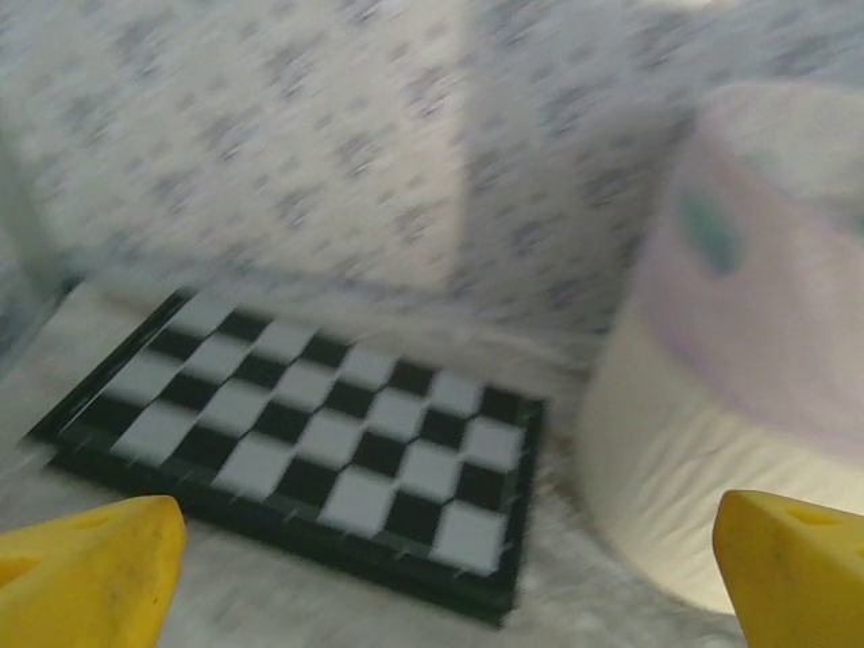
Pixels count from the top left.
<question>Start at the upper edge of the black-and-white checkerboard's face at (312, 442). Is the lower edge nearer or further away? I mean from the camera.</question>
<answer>Nearer</answer>
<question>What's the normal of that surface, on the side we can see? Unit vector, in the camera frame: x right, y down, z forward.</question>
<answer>[0.13, -0.71, -0.69]</answer>
